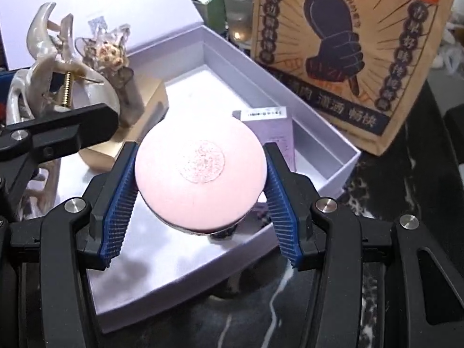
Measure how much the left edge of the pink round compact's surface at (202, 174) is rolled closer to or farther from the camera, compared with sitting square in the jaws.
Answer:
0 deg
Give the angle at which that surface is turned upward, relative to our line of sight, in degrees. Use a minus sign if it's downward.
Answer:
19
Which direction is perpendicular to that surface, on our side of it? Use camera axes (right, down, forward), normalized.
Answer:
x=0.09, y=-0.33, z=-0.94
